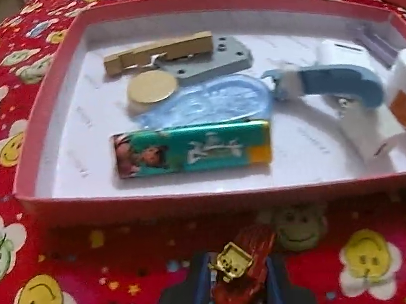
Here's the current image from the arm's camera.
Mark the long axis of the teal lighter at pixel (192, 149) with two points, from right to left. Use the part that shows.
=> (271, 142) and (113, 158)
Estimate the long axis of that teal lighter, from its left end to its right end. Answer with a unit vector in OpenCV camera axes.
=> (0.99, -0.09, 0.06)
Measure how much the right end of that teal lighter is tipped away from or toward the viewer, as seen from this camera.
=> 2 degrees away
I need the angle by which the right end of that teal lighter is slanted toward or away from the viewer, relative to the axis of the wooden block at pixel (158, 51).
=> 7 degrees away
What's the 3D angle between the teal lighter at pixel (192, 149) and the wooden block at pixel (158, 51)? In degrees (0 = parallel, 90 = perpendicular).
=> 8 degrees
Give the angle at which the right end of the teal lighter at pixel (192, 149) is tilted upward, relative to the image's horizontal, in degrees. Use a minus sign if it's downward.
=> 6
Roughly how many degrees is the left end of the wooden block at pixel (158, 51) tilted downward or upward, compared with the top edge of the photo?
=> 12 degrees down
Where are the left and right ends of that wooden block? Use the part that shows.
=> (104, 65) and (212, 41)
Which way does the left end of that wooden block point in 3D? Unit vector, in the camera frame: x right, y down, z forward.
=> (-0.98, 0.17, 0.06)
